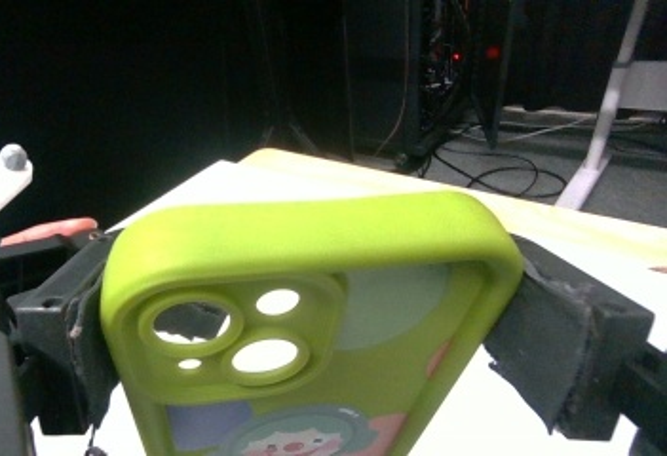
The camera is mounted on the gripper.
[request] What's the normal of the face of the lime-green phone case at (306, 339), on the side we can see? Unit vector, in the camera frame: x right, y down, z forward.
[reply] x=0.28, y=0.59, z=-0.76
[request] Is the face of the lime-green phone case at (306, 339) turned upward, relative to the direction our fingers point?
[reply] No.
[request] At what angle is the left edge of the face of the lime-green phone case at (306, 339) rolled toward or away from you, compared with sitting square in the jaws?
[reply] 9° toward.
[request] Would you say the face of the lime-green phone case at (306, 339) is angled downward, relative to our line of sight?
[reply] Yes.
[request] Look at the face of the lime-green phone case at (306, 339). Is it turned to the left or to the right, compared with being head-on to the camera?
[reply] Right.
